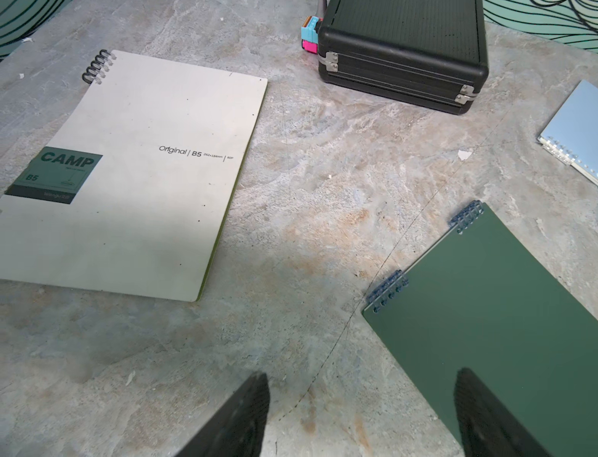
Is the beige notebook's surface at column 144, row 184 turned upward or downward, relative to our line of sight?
Up
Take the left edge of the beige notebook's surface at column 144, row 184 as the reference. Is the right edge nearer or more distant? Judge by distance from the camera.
Nearer
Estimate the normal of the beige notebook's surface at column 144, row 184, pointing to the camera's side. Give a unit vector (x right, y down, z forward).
x=-0.09, y=-0.42, z=-0.90
